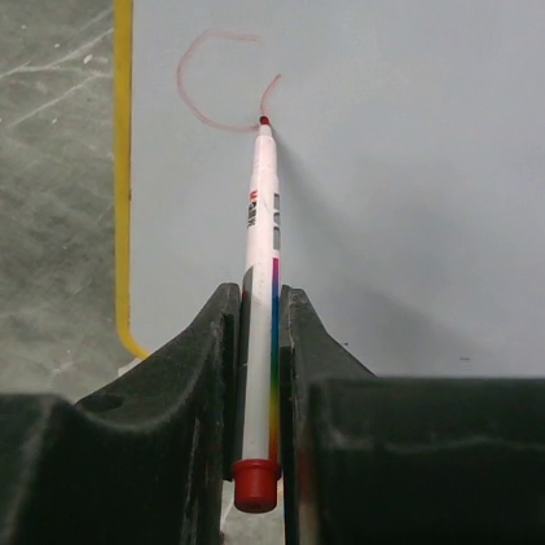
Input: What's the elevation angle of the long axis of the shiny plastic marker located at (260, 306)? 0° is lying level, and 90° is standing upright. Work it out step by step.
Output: Ends: upper (266, 117); lower (254, 512)
Axis, lower to upper (right, down, forward): [0.01, -0.69, 0.72]
Up: [0.16, -0.18, -0.97]
Result: 35 degrees
